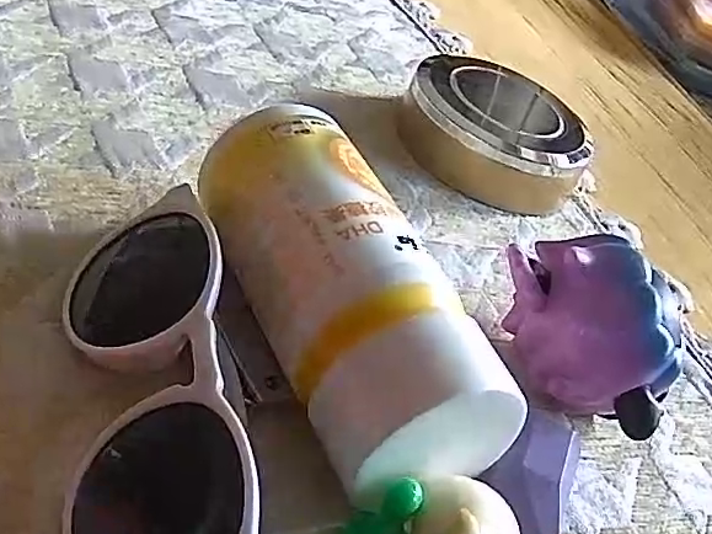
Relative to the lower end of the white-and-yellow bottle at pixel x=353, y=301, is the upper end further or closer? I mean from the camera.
further
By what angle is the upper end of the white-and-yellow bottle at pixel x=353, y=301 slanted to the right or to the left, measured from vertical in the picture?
28° left
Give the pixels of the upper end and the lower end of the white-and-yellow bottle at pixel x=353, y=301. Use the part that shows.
x=251, y=114 and x=449, y=491
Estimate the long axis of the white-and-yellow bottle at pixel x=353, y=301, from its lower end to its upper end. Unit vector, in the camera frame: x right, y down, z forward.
[-0.39, -0.72, 0.57]
